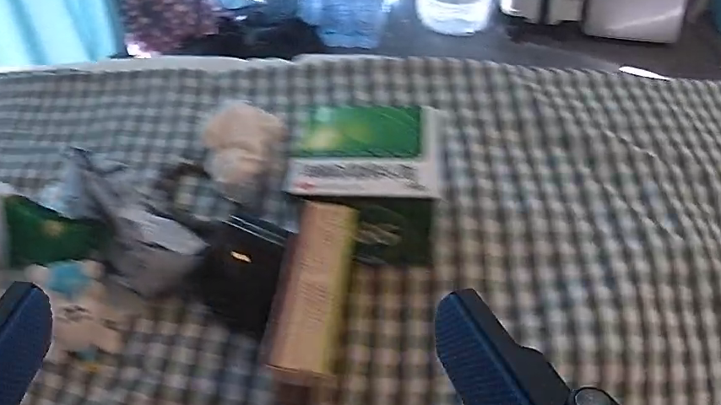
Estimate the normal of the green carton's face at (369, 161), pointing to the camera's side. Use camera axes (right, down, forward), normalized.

x=-0.07, y=-0.59, z=-0.80

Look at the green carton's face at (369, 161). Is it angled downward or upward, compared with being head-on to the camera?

upward

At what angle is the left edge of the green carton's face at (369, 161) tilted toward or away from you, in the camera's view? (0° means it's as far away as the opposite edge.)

5 degrees away from me

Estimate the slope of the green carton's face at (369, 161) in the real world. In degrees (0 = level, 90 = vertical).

3 degrees

